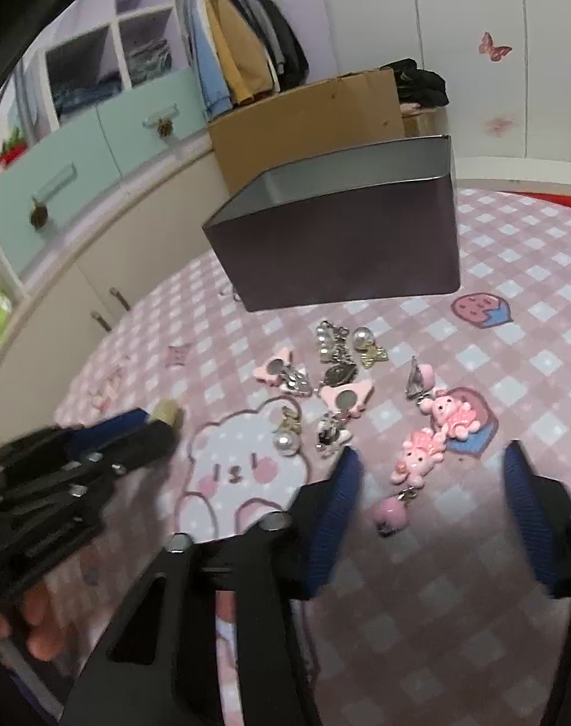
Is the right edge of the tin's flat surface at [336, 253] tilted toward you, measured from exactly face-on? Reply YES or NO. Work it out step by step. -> Normal (right, down, forward): x=-0.30, y=0.78, z=-0.56
Result: YES
